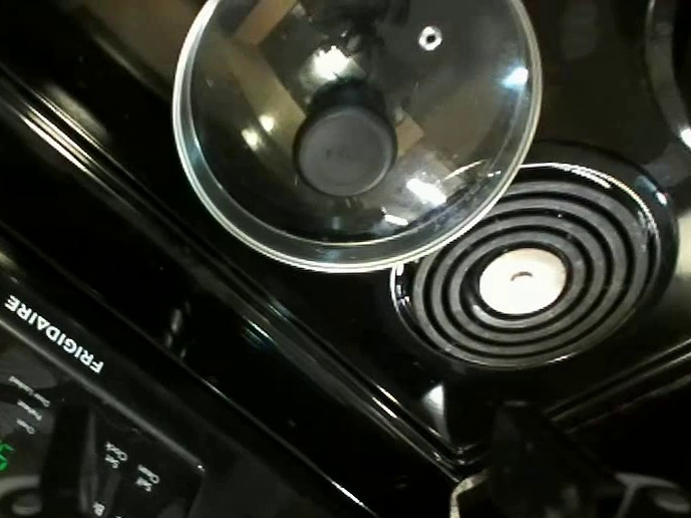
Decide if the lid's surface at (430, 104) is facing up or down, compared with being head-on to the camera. Down.
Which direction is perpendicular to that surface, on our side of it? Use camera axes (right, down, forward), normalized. x=-0.01, y=0.51, z=-0.86
